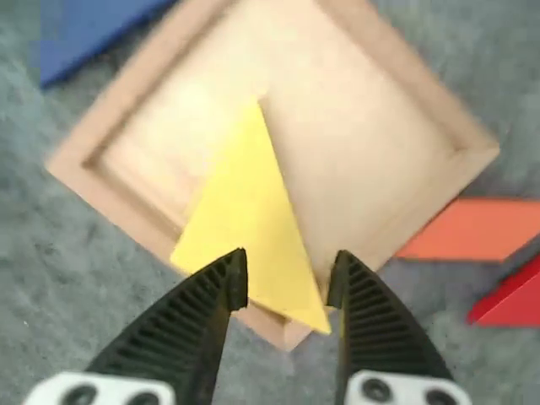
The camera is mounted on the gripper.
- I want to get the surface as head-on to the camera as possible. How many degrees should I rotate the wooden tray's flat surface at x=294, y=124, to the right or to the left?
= Turn it 5 degrees to the left.
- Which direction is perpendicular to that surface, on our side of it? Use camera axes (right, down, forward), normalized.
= (0.02, 0.23, -0.97)
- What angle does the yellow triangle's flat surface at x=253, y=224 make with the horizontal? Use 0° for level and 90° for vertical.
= 5 degrees.
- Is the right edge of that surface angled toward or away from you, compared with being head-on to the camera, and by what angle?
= 0 degrees.
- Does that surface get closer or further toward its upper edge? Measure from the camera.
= Closer.
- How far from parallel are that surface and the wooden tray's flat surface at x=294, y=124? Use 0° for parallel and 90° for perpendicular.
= 4 degrees.
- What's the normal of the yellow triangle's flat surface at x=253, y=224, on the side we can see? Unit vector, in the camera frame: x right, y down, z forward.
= (0.04, 0.16, -0.99)
